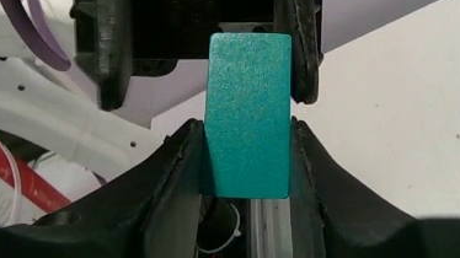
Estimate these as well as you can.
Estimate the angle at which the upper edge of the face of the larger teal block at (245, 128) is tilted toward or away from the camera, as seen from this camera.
11° away
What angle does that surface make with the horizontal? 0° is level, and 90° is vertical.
44°
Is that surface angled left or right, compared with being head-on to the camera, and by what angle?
3° left
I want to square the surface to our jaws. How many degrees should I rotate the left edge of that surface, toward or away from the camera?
0°
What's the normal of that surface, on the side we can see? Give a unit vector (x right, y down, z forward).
(-0.08, -0.19, -0.98)
